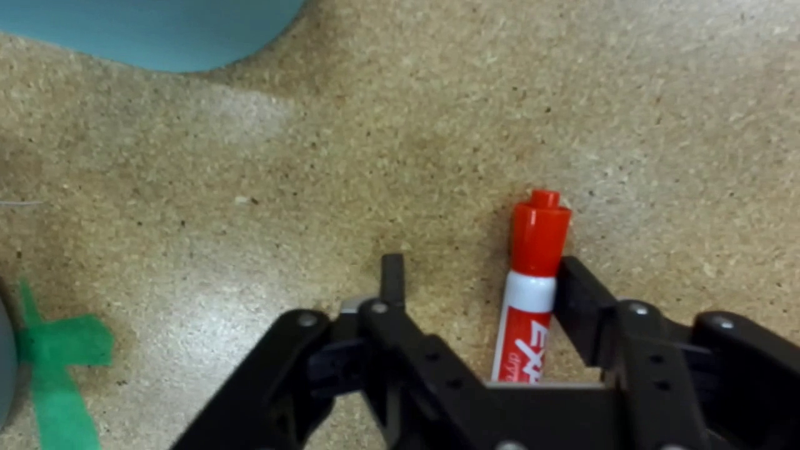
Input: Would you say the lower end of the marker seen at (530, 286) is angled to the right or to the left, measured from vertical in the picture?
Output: to the left
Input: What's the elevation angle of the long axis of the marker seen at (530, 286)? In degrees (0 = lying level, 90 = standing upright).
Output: 3 deg
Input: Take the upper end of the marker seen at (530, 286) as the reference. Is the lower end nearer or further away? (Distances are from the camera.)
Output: further away
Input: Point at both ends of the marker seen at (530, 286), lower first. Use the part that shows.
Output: (511, 385) and (548, 190)
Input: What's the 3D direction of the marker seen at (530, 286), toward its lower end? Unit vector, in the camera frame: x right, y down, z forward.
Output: x=-0.13, y=0.98, z=0.16
